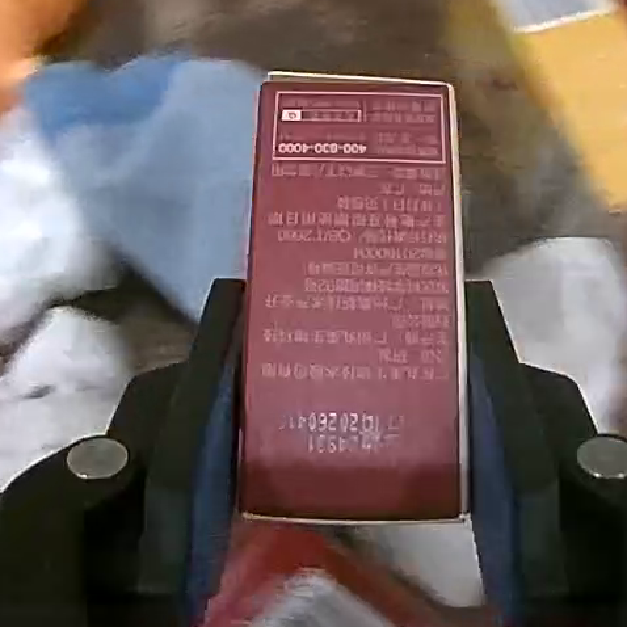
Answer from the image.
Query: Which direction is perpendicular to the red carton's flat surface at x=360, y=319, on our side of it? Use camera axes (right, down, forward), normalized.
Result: [0.01, -0.23, -0.97]
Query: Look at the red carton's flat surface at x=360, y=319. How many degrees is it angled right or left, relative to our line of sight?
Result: 4 deg right
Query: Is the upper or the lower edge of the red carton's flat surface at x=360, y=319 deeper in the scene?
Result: the upper edge
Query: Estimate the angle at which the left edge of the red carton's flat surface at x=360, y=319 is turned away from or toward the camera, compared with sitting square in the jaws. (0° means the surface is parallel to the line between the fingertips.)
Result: 2 deg toward the camera
